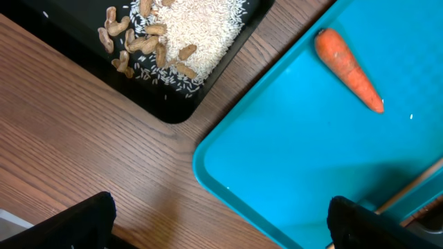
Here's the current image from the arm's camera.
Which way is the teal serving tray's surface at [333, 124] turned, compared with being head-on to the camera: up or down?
down

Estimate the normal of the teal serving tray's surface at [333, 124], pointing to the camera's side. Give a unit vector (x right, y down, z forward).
[0.00, 0.32, -0.95]

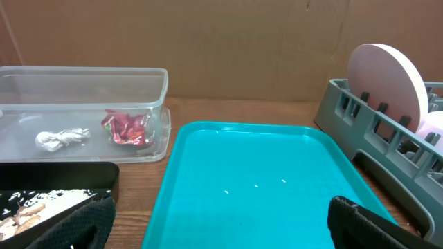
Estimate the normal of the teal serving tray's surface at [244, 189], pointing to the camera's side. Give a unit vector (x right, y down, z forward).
[0.06, -0.86, -0.50]

